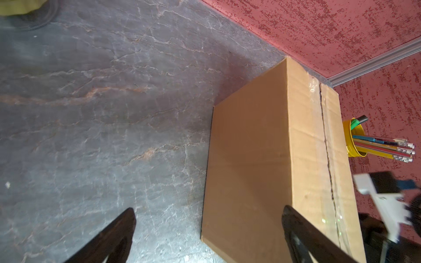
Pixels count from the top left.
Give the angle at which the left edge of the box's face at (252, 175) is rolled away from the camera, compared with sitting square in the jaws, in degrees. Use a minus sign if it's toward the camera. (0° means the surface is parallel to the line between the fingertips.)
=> 61
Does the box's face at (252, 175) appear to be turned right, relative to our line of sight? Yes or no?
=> No.
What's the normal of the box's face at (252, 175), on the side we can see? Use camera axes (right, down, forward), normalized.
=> x=-0.86, y=-0.24, z=-0.44
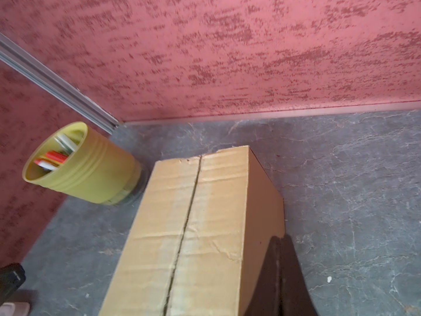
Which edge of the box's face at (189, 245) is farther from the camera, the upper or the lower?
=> The upper edge.
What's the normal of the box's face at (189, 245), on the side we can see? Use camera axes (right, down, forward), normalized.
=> x=-0.50, y=-0.50, z=-0.71
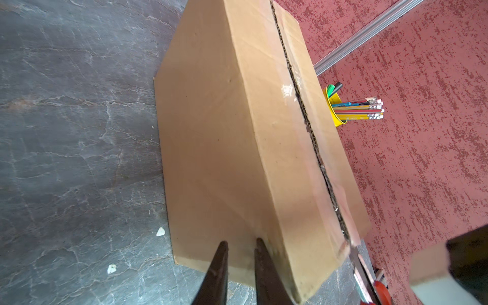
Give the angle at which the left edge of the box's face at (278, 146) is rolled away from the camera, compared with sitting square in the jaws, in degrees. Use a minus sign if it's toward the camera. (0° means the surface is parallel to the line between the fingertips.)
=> -37
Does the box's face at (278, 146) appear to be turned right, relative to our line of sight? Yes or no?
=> Yes.
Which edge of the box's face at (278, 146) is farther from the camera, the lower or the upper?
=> The upper edge.
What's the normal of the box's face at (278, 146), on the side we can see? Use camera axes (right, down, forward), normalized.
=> x=0.61, y=-0.32, z=-0.72
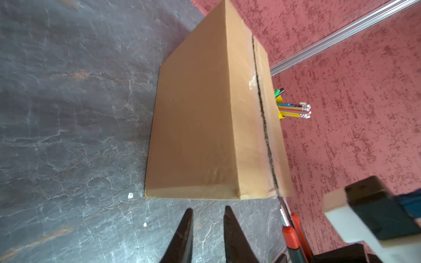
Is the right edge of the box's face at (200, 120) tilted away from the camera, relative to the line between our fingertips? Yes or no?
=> No.
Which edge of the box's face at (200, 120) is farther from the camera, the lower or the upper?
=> The upper edge.
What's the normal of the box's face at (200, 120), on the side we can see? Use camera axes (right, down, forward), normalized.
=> x=-0.69, y=-0.25, z=-0.68
